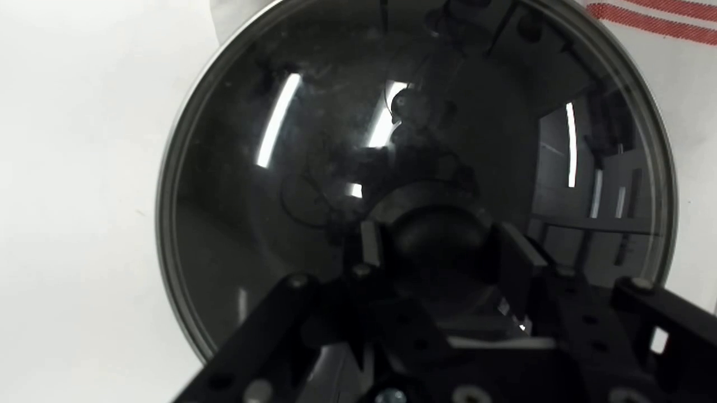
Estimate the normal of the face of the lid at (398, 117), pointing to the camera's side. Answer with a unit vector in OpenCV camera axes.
(0.04, 0.15, -0.99)
